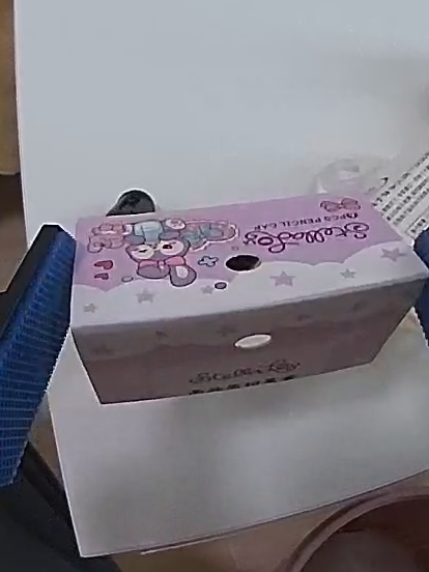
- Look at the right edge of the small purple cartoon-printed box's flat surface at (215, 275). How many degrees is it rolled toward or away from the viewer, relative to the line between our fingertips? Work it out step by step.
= Normal (right, down, forward): x=-0.05, y=-0.71, z=-0.70
Line between the fingertips: x=1.00, y=0.01, z=-0.03
Result: Toward by 2°.
